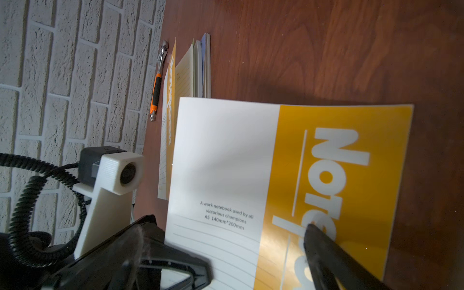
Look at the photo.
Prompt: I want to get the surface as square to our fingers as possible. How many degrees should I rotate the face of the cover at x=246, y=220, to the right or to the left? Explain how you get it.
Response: Normal (right, down, forward): x=-0.33, y=0.05, z=-0.94
Fingers: x=-0.03, y=-0.46, z=0.89
Result: turn it to the right by 24°

